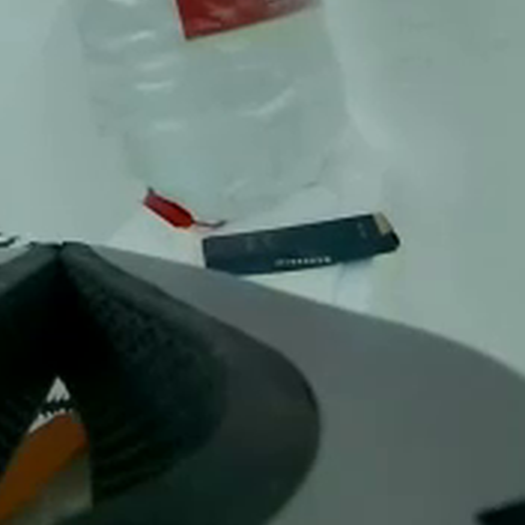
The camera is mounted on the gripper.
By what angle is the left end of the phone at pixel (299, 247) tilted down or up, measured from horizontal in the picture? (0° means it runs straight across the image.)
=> 7° down
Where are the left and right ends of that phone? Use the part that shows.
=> (203, 256) and (397, 232)
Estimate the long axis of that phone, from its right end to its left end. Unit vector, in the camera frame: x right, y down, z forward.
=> [-0.99, 0.10, 0.06]
